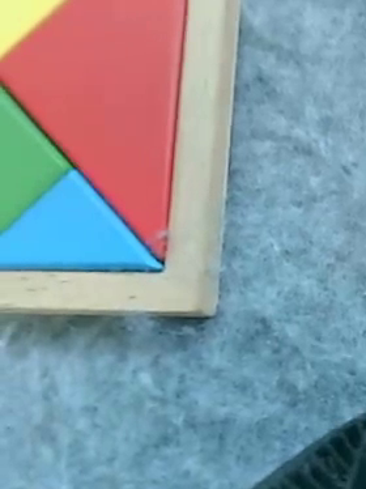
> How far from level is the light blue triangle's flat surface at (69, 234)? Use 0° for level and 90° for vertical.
2 deg
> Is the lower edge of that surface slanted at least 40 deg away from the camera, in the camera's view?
No
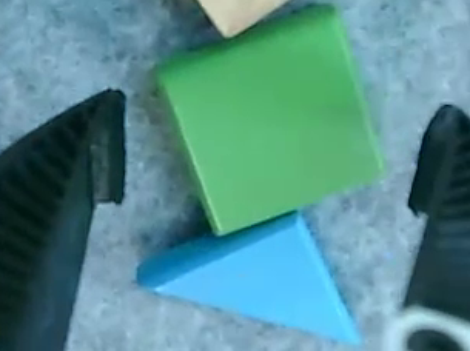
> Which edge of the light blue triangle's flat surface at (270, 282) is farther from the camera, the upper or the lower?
The lower edge
